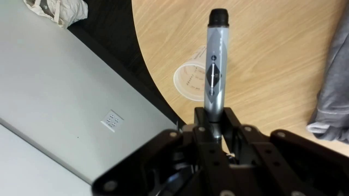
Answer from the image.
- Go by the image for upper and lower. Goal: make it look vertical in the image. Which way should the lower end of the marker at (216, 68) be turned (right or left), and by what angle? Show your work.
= Ends: lower (212, 122); upper (221, 8)
Result: turn it right by 4 degrees
